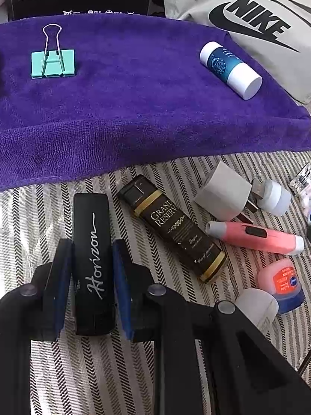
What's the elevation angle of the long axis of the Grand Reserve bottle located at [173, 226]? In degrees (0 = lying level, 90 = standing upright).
1 deg
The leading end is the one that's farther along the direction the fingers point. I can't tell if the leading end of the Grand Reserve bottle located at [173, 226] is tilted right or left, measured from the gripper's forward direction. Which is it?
left
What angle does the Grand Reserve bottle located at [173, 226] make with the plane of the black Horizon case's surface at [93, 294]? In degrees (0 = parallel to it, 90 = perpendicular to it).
3 deg
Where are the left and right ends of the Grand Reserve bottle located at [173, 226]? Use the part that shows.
[127, 182] and [218, 271]
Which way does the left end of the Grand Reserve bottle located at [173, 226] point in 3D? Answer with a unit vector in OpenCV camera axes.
x=-0.72, y=-0.68, z=0.11
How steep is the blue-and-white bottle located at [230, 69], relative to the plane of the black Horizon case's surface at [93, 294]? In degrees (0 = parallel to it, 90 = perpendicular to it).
1 deg
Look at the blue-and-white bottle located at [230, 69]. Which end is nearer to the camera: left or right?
right
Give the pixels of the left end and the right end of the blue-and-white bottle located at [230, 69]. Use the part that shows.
[202, 47] and [256, 93]
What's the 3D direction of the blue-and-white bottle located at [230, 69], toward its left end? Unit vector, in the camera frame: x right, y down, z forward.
x=-0.52, y=-0.83, z=0.20
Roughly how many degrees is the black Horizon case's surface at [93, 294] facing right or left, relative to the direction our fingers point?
2 deg right
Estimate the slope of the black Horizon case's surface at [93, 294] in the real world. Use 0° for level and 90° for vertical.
2 deg
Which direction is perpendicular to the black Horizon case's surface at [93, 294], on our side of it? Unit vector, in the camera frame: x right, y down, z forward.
x=0.29, y=-0.37, z=-0.88
